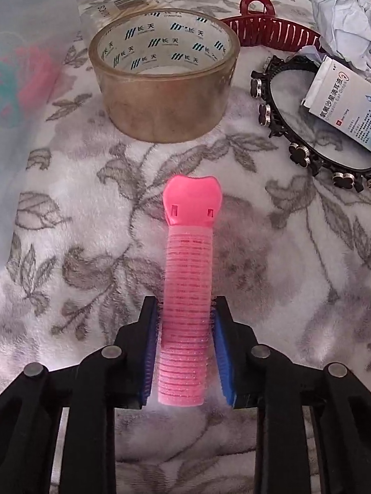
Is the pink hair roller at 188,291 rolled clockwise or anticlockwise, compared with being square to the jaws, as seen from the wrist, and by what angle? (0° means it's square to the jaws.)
4° clockwise
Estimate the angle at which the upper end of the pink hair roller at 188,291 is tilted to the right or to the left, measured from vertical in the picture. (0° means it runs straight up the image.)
4° right
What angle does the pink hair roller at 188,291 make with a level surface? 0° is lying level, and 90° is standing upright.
5°
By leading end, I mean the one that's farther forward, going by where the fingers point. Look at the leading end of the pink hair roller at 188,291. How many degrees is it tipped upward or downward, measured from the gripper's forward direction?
66° up
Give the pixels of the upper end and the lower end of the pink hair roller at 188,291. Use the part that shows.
195,176 and 180,406
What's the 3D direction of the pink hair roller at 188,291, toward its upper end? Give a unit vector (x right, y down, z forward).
[0.06, -0.99, 0.12]
